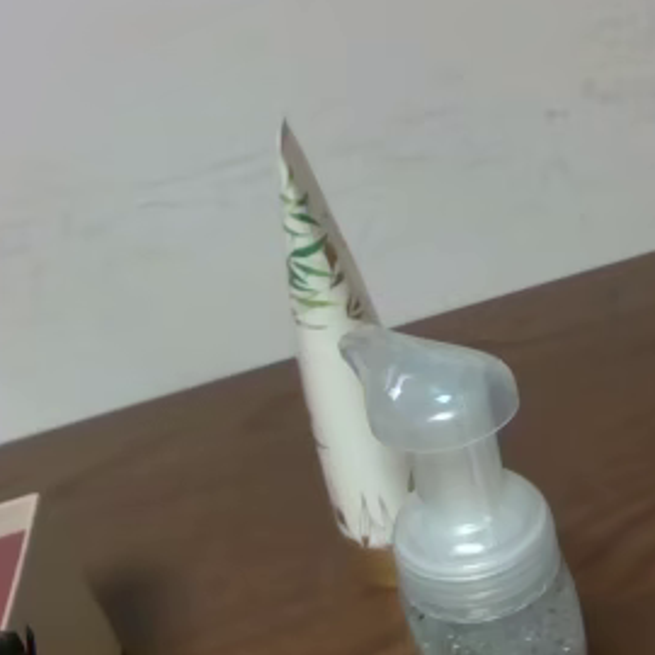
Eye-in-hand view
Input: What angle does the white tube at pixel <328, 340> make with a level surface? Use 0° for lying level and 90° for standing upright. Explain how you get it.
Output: Ends: lower <370, 548>; upper <285, 121>
Axis, upper to lower (right, down, forward): (0.18, 0.94, 0.29)
Up: (-0.25, -0.90, -0.36)
Result: 84°
